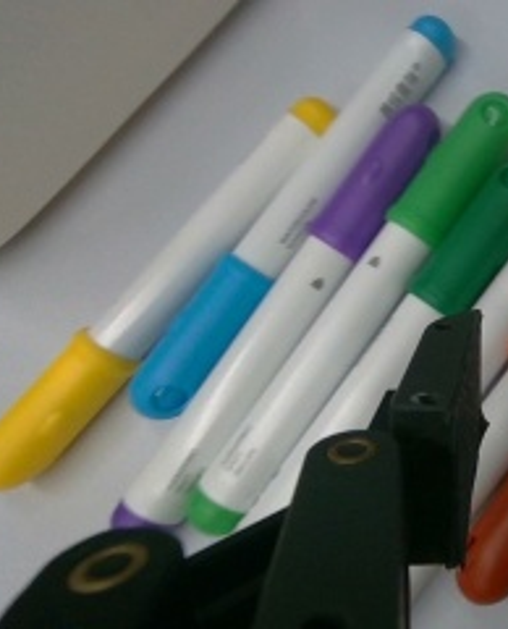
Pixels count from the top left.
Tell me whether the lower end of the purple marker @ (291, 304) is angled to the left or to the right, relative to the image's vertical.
to the left
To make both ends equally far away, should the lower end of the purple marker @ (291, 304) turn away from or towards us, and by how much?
turn it towards us by 4 deg
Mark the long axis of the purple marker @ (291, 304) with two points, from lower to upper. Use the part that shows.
(127, 531) and (431, 111)
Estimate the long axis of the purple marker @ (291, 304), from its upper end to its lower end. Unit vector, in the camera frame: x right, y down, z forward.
[-0.55, 0.83, 0.10]
